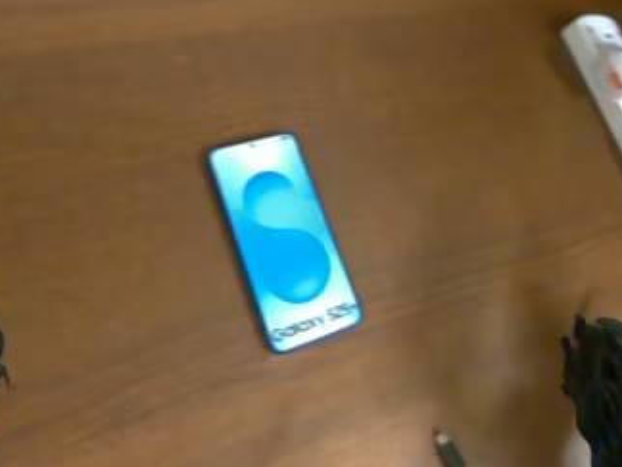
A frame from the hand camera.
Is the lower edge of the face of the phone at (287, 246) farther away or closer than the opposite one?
closer
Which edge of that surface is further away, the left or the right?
right
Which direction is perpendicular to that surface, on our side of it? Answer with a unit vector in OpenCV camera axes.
(0.34, -0.26, -0.90)
